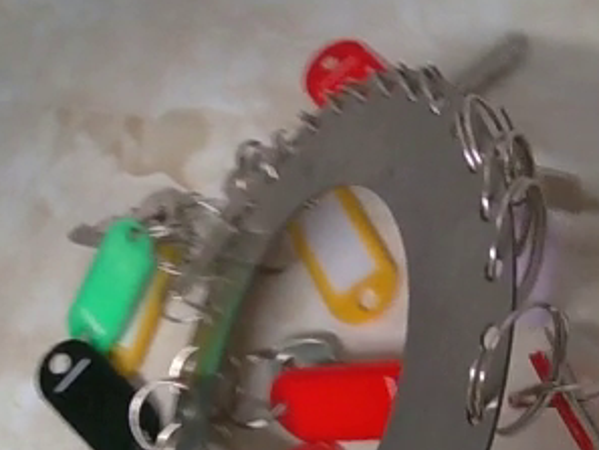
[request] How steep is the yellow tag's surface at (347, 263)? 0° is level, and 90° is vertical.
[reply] 1°.
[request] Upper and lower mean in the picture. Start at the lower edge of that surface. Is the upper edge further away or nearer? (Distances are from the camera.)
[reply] Further away.
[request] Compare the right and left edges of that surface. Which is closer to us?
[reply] The right edge.
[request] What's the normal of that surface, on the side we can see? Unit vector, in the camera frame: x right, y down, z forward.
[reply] x=-0.50, y=-0.27, z=-0.82
